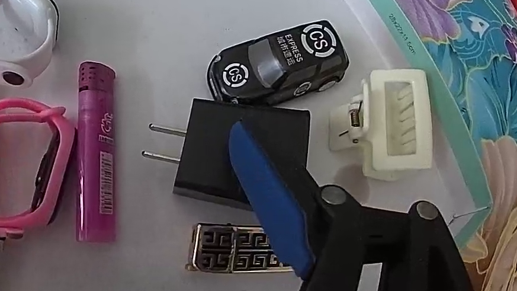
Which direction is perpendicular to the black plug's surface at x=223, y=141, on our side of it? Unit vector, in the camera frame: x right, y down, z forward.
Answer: (0.20, -0.23, -0.95)
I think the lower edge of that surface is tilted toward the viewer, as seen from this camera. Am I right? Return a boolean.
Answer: true
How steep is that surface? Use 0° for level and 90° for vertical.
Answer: 7°
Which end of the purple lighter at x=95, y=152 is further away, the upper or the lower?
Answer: the upper end
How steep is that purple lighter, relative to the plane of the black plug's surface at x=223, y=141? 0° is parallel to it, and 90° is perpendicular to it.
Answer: 2°
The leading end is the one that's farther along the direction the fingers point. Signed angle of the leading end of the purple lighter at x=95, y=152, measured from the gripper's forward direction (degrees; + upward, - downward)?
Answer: 45
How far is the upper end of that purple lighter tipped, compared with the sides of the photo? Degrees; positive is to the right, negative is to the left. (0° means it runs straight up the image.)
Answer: -1
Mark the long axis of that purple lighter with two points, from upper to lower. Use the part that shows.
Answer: x=94, y=61 and x=96, y=242
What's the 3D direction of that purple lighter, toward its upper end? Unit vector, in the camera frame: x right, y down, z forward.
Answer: (-0.16, -0.97, 0.16)
